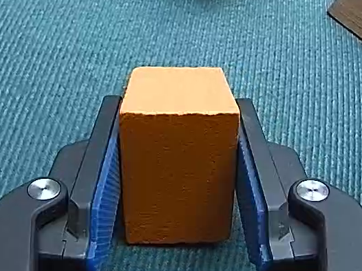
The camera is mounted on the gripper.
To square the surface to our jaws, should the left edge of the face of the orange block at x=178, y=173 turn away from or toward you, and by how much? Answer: Turn it away from me by 1 deg
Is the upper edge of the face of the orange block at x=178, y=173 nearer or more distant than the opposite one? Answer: Nearer
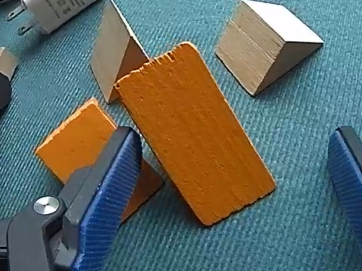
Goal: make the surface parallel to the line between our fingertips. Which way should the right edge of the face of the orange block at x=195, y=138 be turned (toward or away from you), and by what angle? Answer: Turn it toward me by 15 deg
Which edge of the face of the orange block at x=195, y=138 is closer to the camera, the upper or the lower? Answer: The upper edge
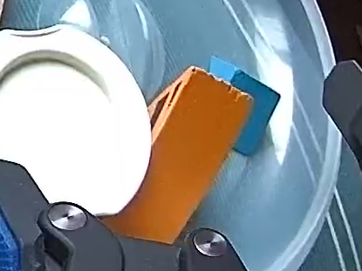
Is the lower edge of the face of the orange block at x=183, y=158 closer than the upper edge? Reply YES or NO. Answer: NO
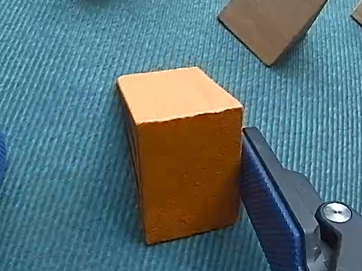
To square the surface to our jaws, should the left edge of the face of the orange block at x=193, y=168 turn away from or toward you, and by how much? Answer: Turn it away from me by 7 deg
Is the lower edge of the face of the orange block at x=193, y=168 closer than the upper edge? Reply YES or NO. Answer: NO
